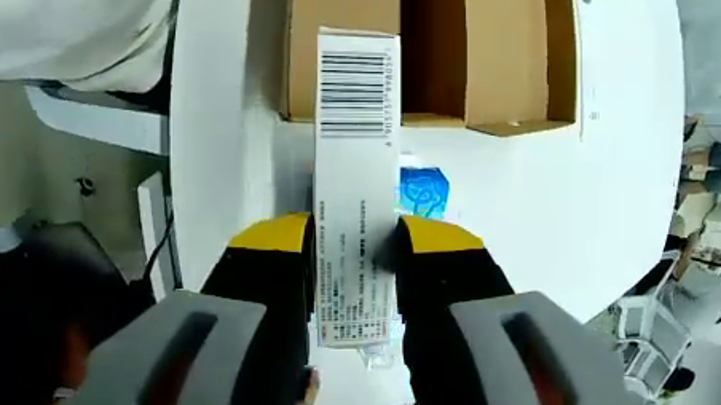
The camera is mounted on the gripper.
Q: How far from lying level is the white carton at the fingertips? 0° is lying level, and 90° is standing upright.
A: 4°.
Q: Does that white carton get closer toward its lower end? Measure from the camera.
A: No.
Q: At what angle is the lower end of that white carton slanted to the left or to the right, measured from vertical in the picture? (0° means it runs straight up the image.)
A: To the left by 1°.
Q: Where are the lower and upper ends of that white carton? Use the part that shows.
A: (350, 347) and (358, 29)
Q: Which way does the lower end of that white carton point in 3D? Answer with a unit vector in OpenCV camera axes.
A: x=-0.02, y=0.97, z=0.24
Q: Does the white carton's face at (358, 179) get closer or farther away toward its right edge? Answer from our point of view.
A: Farther away.
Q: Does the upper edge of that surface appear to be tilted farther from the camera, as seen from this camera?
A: No.
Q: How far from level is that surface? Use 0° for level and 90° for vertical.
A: 7°.
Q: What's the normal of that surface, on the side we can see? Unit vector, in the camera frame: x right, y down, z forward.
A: x=0.20, y=0.24, z=-0.95
